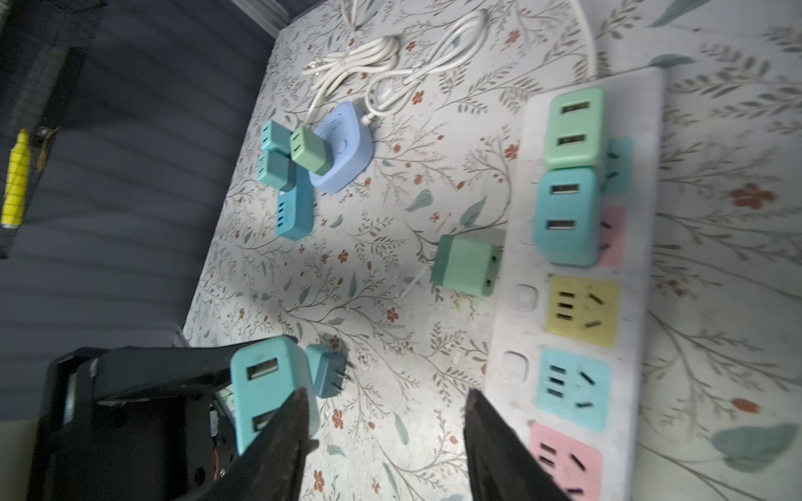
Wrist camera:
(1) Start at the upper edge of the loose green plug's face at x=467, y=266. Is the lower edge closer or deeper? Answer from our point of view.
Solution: Closer.
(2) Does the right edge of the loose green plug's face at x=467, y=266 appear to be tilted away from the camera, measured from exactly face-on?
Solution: No.
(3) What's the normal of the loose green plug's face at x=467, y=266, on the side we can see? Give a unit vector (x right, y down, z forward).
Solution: [-0.51, -0.20, -0.83]
